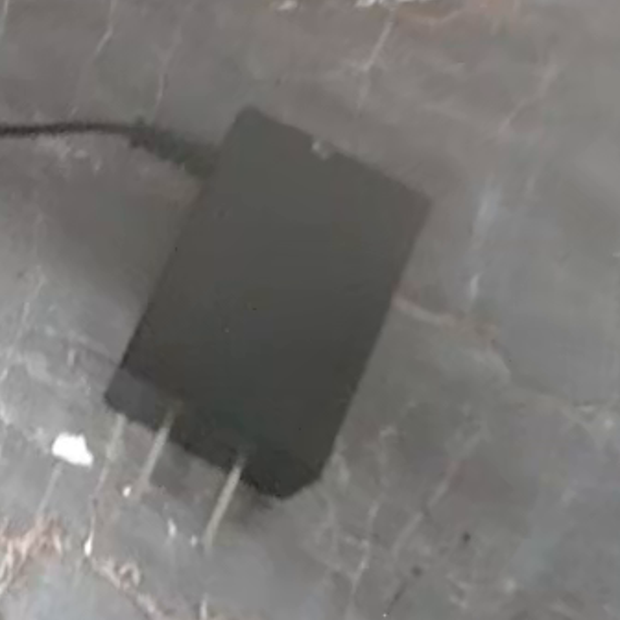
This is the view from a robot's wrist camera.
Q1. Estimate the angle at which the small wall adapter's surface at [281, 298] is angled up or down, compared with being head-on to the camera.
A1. 18 degrees up

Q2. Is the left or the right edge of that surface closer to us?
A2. left

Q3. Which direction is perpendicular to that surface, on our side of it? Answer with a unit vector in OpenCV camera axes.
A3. (0.27, -0.29, -0.92)

